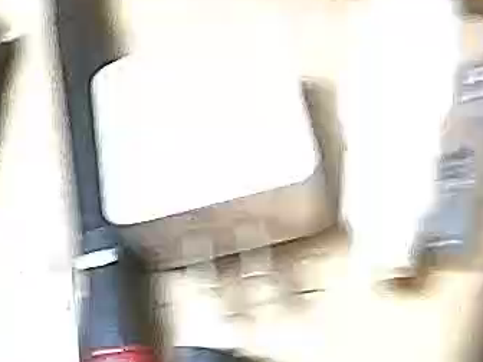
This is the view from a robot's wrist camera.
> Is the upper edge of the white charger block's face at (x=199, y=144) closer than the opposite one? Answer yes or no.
no
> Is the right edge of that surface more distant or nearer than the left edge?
nearer
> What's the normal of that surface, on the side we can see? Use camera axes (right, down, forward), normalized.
x=-0.21, y=-0.50, z=-0.84
